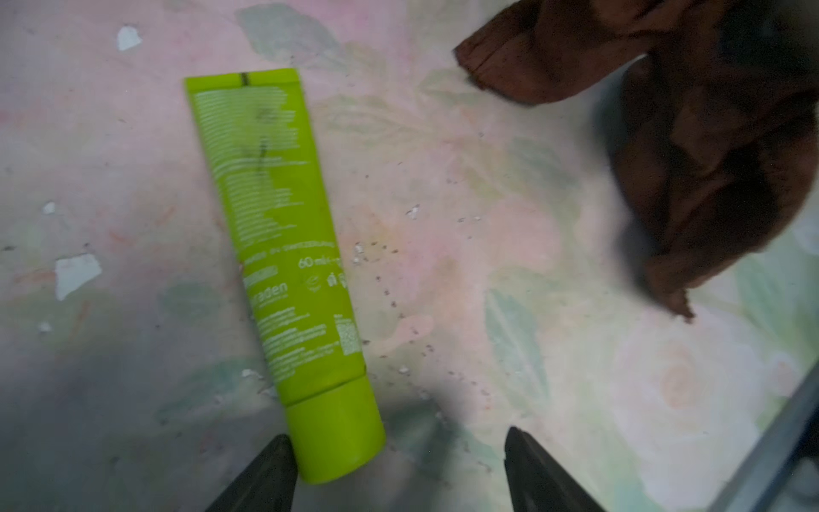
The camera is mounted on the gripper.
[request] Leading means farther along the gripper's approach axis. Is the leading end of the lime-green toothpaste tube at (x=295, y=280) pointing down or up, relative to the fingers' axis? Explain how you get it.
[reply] Ends: upper (x=237, y=71); lower (x=348, y=472)
Axis, lower to upper (right, down, forward): [-0.33, -0.93, 0.15]
Fingers: [-0.02, -0.41, 0.91]
Result: Up.
